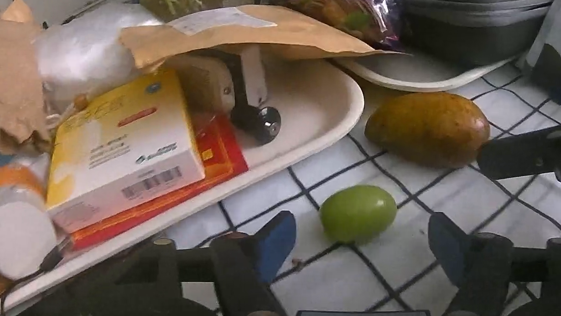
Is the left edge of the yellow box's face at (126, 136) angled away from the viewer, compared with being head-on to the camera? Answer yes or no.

Yes

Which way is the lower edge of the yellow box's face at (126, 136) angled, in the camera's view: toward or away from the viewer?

Toward

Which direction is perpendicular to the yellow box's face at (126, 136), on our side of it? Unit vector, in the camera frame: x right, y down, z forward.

(-0.12, -0.64, -0.76)

